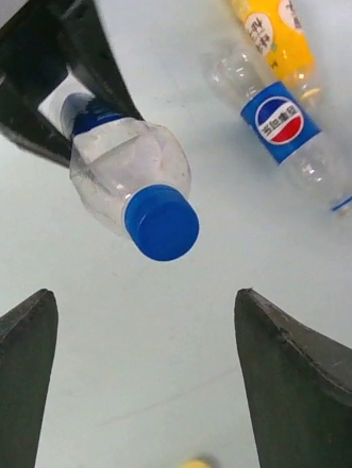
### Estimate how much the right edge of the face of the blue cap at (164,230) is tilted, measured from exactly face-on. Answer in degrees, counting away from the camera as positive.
8

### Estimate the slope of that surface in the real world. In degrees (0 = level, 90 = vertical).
33°.

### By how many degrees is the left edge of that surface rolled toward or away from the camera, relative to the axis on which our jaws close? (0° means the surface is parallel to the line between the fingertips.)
Toward by 6°.

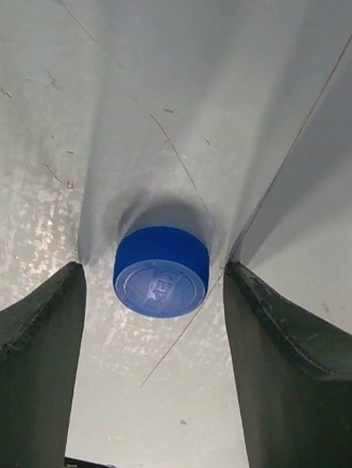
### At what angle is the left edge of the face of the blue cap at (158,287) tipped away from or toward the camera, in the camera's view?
Away by 5°.

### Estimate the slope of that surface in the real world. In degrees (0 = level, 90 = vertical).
2°.

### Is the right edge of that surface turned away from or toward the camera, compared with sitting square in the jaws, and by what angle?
Toward by 3°.

